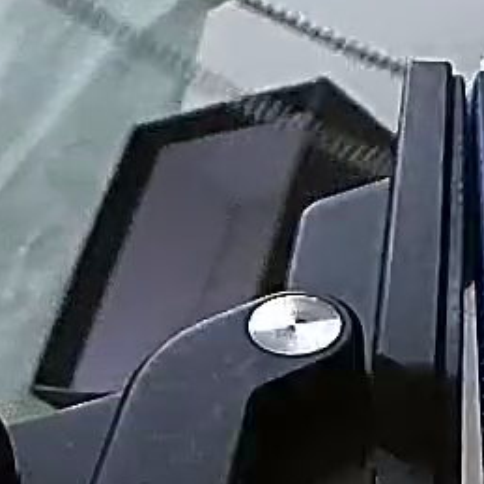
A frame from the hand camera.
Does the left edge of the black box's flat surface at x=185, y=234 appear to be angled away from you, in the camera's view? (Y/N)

Y

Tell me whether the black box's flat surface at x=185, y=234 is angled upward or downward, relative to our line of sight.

upward

